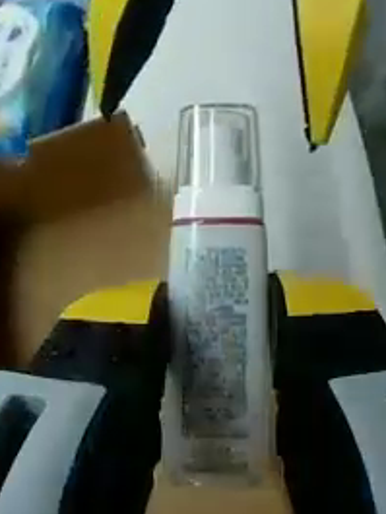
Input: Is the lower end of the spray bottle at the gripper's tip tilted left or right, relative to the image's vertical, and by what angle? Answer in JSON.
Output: {"direction": "none", "degrees": 0}
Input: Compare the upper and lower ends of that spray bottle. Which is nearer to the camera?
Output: The lower end.
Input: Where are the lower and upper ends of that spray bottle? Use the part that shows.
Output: (214, 486) and (217, 103)
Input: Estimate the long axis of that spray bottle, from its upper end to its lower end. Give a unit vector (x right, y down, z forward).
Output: x=-0.03, y=0.97, z=-0.24
